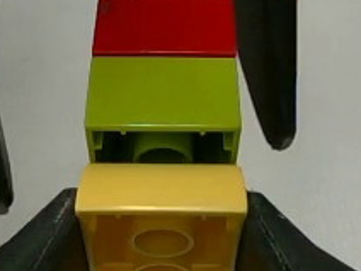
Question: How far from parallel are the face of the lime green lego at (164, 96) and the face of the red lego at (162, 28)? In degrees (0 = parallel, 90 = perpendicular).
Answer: 3°

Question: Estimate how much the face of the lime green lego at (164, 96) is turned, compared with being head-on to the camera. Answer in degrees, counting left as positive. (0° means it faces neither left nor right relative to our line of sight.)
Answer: 0

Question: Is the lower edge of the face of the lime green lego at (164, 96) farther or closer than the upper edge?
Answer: closer

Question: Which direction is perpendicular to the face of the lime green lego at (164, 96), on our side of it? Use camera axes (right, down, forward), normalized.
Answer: (0.02, -0.54, -0.84)

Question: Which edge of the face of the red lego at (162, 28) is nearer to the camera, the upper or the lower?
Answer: lower

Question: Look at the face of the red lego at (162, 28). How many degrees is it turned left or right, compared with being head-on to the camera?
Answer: 0°

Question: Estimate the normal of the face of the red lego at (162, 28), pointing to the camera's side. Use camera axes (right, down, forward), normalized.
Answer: (0.02, -0.58, -0.81)

